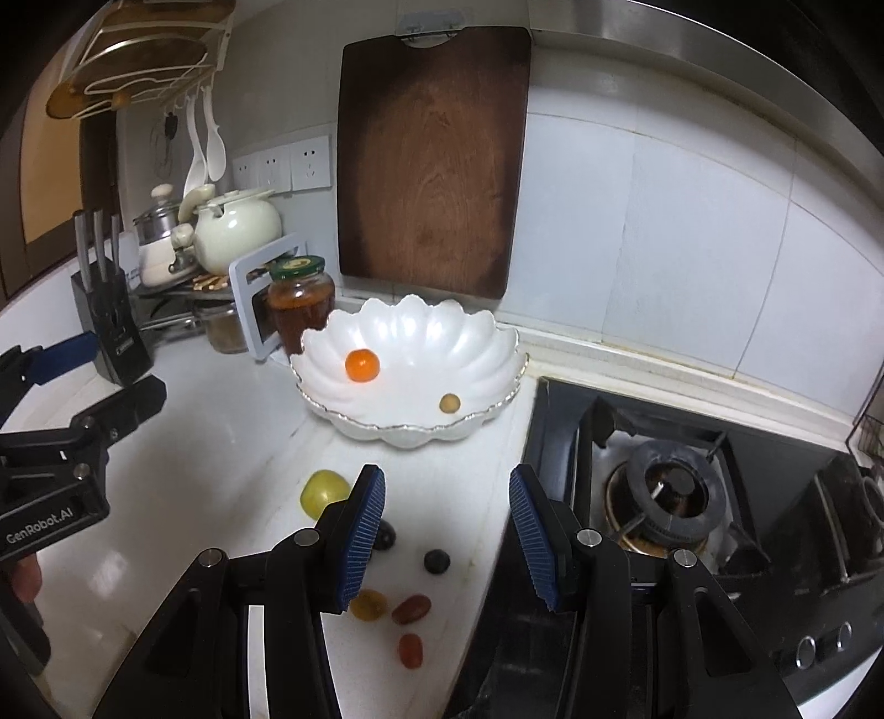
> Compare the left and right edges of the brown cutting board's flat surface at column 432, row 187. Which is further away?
left
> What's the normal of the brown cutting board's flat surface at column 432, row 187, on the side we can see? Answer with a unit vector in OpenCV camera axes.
[-0.34, 0.49, -0.80]
